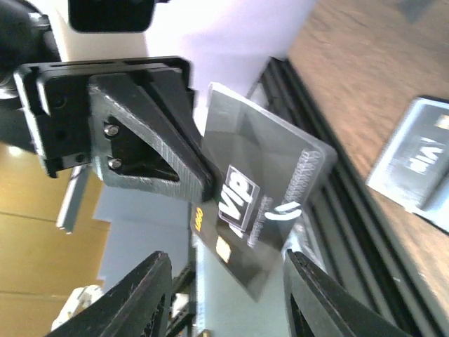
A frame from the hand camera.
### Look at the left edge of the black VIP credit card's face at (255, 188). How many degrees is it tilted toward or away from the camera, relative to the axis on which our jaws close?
away from the camera by 48 deg

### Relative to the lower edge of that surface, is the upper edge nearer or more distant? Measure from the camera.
nearer

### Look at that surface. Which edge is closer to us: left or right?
the right edge

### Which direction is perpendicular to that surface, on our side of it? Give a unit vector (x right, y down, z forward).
x=-0.74, y=0.28, z=-0.60

